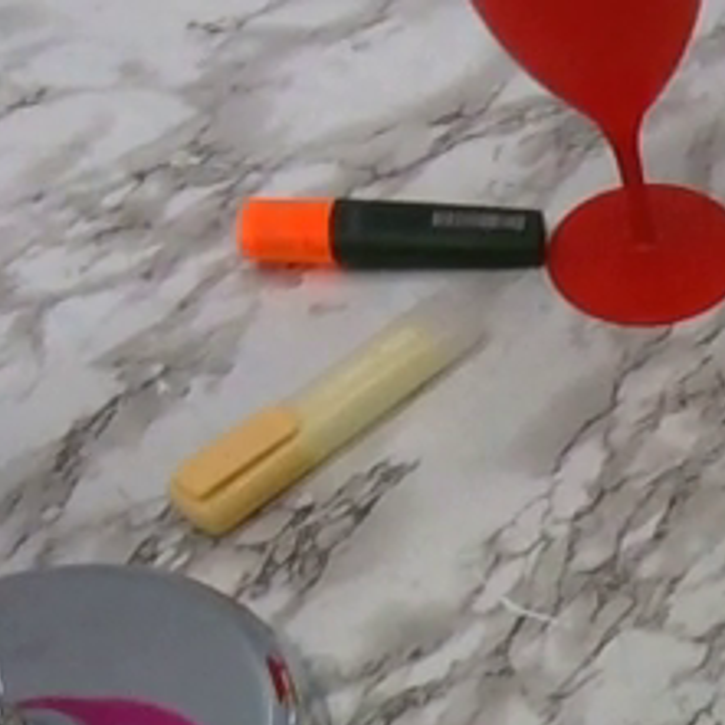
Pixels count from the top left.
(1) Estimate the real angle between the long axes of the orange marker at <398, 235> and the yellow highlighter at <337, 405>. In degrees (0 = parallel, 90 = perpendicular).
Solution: 50°
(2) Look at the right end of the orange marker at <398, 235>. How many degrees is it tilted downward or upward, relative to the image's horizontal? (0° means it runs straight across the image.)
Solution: down by 1°
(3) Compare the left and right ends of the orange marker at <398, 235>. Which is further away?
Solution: left
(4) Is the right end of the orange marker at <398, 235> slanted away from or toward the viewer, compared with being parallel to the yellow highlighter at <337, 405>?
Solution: toward
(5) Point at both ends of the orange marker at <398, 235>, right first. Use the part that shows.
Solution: <546, 238> and <238, 232>
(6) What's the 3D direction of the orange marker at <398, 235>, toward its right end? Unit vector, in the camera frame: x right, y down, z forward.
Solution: [0.95, -0.05, -0.29]
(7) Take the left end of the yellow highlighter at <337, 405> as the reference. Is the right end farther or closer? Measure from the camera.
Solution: farther
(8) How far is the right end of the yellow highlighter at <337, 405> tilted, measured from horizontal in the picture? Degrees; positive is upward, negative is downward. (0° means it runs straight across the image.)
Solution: 34
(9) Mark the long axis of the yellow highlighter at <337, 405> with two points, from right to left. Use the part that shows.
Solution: <486, 305> and <180, 512>
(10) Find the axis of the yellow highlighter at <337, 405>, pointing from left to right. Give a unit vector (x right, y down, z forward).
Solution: [0.76, -0.55, 0.36]
